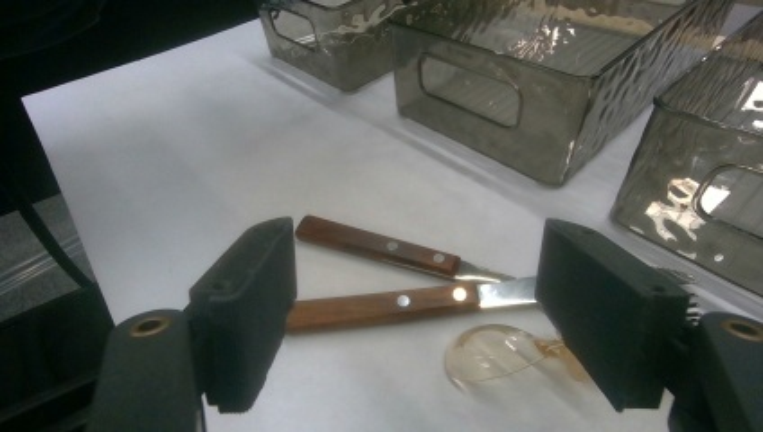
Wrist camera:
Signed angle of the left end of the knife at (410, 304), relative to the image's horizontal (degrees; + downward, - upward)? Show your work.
Ends: left (286, 317); right (537, 290)
Result: 6
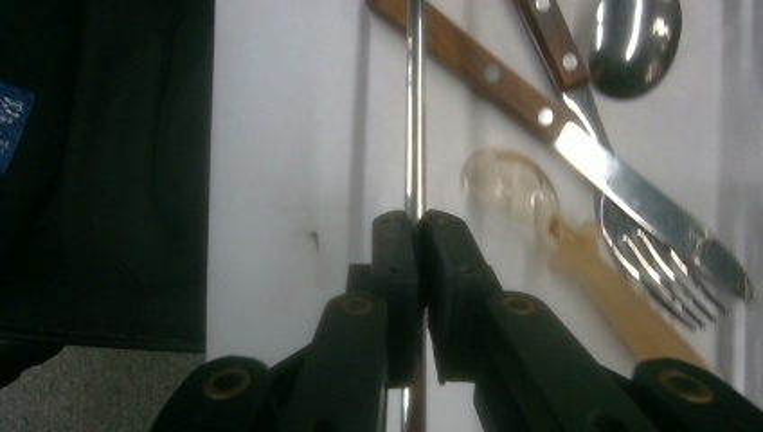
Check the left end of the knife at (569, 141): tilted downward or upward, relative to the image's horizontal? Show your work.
Ends: left (417, 19); right (759, 295)
Result: Upward.
